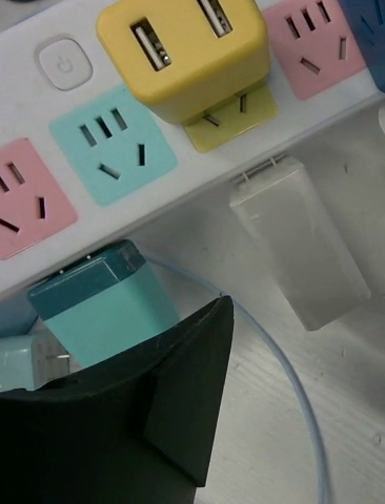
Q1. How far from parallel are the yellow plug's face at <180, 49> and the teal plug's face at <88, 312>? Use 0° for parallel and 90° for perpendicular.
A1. 2 degrees

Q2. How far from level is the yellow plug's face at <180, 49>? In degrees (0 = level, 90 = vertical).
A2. 30 degrees

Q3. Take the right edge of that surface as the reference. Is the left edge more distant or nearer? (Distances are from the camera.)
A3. more distant

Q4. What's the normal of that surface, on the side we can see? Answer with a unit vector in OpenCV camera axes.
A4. [-0.21, 0.20, -0.96]

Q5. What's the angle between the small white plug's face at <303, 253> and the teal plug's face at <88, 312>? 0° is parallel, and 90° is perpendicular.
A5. 6 degrees

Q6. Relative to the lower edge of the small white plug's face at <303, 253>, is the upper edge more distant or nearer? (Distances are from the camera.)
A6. nearer

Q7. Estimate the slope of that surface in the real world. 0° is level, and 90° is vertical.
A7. 35 degrees

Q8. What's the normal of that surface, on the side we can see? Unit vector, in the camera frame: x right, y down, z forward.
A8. [-0.21, 0.33, -0.92]

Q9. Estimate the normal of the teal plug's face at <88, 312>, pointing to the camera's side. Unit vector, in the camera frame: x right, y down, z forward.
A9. [-0.19, 0.24, -0.95]

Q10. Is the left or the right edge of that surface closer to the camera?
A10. the right edge

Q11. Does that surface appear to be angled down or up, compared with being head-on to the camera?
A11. down

